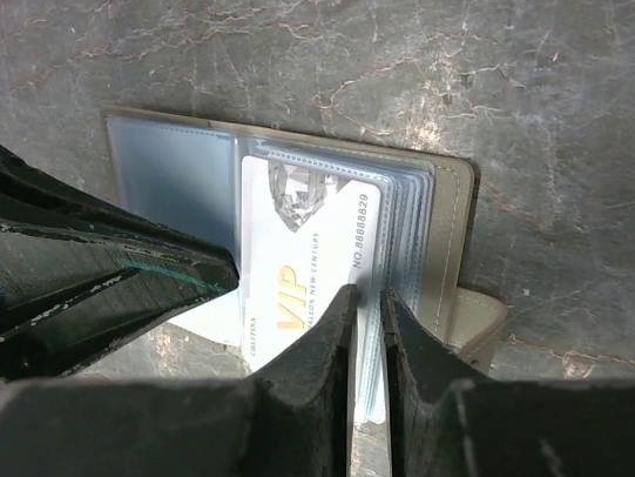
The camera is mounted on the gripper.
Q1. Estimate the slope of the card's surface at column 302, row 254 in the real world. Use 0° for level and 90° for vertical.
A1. 2°

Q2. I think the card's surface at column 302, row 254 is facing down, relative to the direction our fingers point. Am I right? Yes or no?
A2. no

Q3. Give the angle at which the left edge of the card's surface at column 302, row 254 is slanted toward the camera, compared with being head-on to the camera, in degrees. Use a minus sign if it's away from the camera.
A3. -38

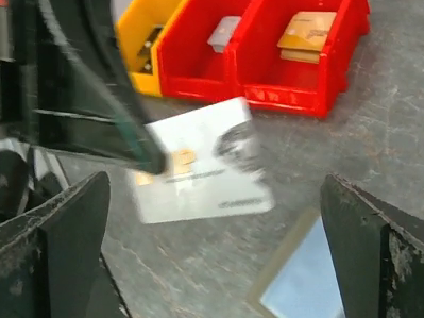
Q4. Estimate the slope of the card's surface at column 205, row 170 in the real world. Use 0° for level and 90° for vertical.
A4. 41°

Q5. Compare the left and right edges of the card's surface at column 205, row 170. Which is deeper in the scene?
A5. the left edge

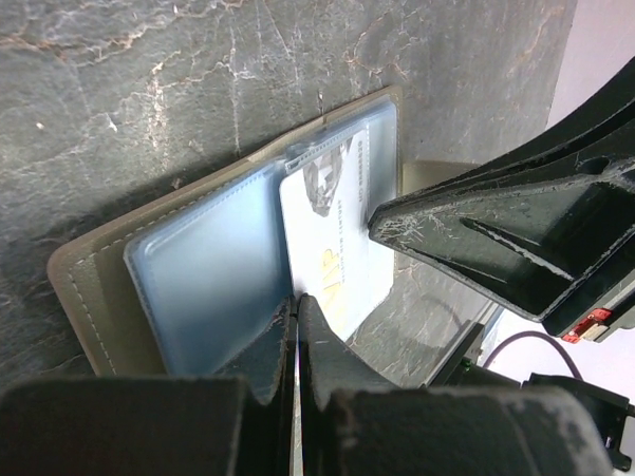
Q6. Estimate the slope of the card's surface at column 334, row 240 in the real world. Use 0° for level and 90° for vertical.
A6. 2°

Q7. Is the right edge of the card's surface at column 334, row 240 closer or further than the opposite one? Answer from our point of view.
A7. further

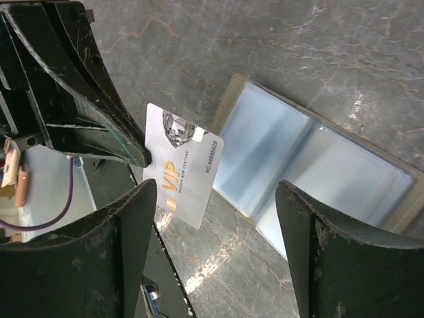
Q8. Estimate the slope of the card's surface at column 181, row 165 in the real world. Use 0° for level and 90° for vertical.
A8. 33°

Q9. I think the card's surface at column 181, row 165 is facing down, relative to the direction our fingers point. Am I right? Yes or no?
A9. no

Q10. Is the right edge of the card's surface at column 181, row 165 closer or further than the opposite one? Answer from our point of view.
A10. closer

